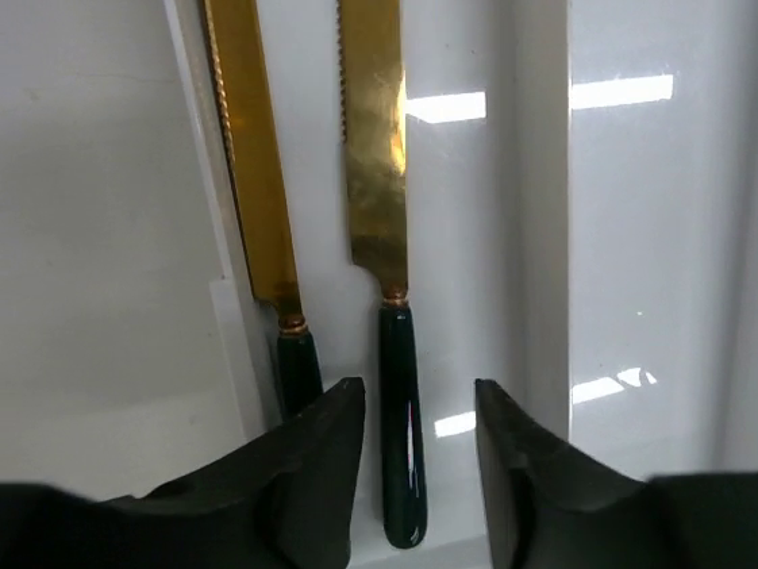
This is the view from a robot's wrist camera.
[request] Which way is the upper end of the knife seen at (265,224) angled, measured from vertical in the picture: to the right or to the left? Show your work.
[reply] Ends: upper (217,0); lower (307,412)
Result: Left
